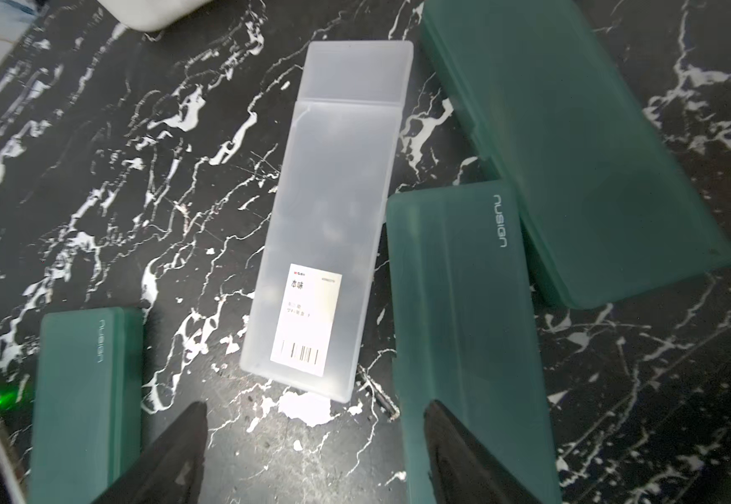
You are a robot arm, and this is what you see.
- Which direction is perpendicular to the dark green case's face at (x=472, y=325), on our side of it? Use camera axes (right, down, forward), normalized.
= (-0.05, -0.16, -0.99)
